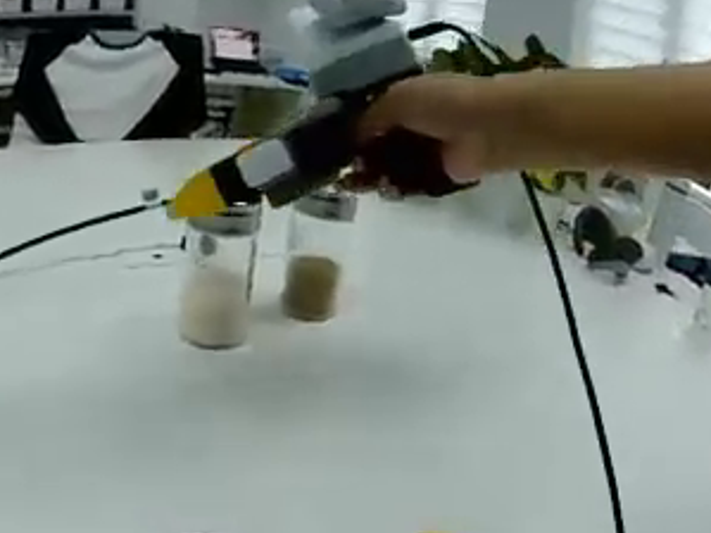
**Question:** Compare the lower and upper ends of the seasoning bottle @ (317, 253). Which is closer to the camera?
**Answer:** The upper end

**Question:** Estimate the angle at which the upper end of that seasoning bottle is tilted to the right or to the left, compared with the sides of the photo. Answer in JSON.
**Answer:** {"direction": "right", "degrees": 9}

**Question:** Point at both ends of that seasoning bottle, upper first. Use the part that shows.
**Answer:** (327, 185) and (305, 321)

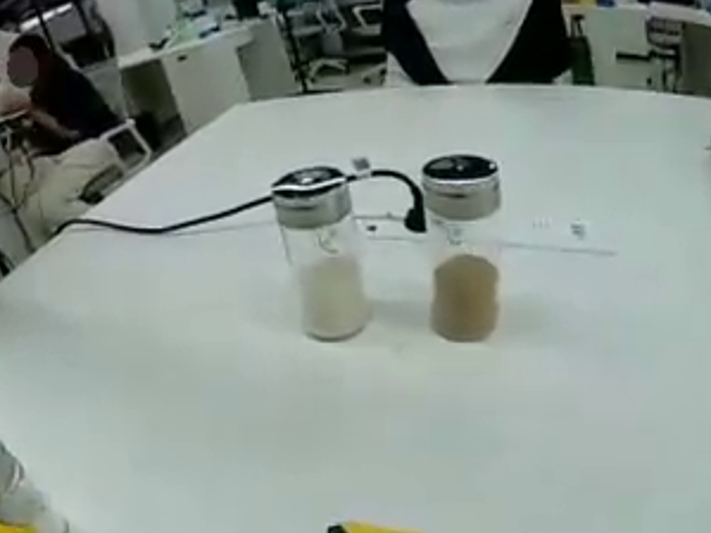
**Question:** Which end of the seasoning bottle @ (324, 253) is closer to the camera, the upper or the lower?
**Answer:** The upper end

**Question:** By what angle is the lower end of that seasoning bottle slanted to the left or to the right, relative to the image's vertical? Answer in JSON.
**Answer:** {"direction": "right", "degrees": 12}

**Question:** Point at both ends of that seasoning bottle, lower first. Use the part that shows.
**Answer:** (340, 338) and (303, 169)

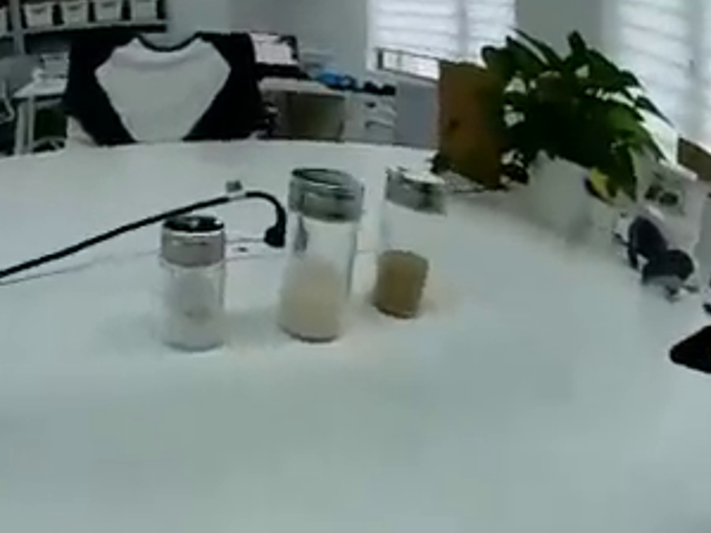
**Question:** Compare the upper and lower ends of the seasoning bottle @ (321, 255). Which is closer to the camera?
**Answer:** The upper end

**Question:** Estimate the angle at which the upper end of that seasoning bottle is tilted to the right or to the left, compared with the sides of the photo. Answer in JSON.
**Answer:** {"direction": "right", "degrees": 6}

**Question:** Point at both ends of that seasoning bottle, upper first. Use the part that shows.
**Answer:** (329, 170) and (310, 340)

